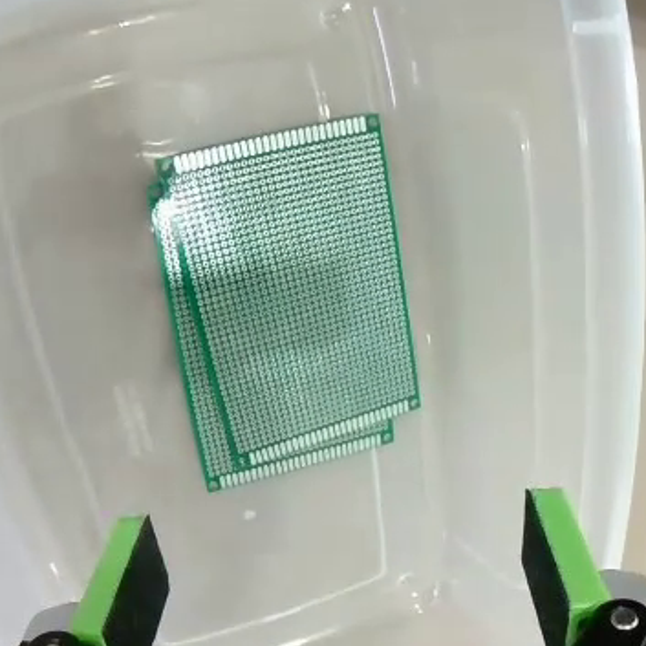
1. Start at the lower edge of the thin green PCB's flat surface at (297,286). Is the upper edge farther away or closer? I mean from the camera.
closer
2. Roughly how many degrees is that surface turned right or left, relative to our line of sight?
16° right
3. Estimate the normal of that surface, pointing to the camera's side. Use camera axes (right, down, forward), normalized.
[0.30, 0.30, -0.91]
